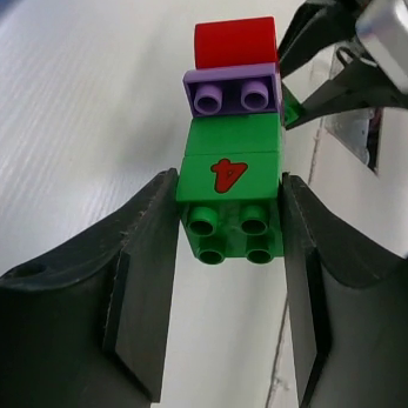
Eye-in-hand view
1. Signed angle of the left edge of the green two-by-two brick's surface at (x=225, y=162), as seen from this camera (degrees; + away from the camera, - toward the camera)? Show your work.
Normal (right, down, forward): x=-0.17, y=-0.64, z=-0.75
Result: 11
